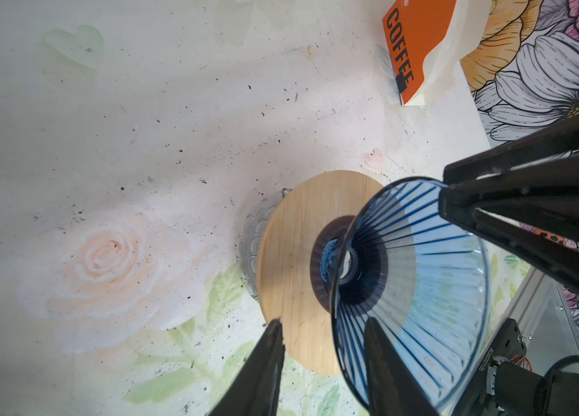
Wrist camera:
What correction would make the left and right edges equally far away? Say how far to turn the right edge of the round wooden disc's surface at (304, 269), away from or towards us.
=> Turn it towards us by 22°.
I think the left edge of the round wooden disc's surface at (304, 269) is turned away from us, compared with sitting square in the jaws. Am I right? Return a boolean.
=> False
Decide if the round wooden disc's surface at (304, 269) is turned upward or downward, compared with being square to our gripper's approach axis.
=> Up.
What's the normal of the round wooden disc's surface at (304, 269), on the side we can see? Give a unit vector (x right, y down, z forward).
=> (0.32, -0.10, -0.94)
